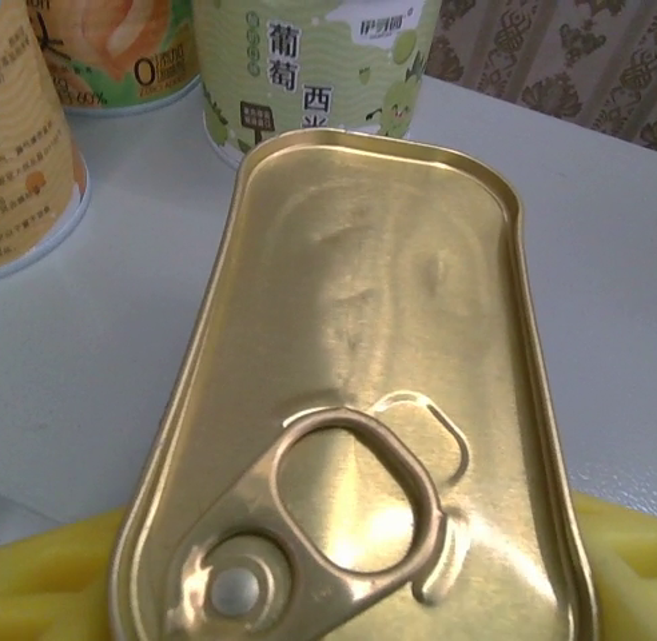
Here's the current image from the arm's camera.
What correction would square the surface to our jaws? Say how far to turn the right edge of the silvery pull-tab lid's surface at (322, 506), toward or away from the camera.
turn it 9° toward the camera
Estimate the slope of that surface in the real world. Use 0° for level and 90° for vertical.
2°
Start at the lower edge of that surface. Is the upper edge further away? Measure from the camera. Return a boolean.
true
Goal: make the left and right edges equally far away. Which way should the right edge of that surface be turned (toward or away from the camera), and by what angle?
turn it 6° toward the camera
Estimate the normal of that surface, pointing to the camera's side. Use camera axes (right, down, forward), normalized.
(0.11, -0.61, -0.79)
